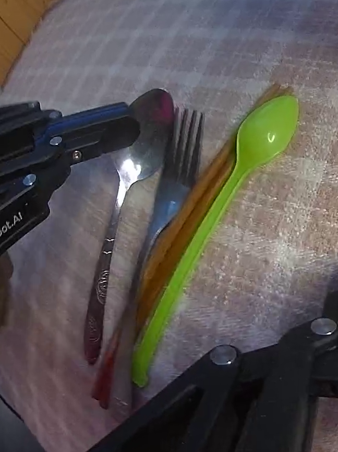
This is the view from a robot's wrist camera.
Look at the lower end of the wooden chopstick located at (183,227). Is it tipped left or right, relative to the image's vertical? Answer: left
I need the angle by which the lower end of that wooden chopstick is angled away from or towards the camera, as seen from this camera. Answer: 12° away from the camera
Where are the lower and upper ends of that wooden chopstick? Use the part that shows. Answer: (132,329) and (244,131)
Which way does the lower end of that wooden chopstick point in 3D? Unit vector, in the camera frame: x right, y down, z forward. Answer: [-0.52, 0.83, 0.20]
